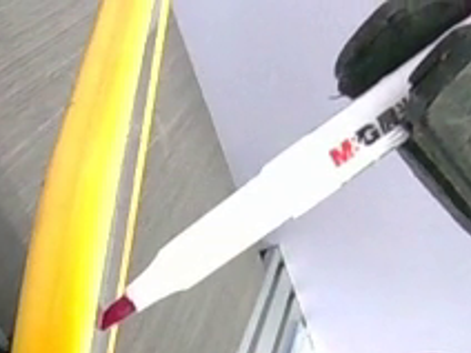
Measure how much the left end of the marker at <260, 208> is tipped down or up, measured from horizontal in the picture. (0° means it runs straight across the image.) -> 36 deg down
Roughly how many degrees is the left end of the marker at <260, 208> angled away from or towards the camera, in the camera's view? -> 5 deg towards
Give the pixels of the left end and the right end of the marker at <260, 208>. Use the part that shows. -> <99, 325> and <449, 68>
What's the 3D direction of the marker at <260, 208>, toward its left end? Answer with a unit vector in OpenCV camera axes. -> x=-0.82, y=0.57, z=-0.08
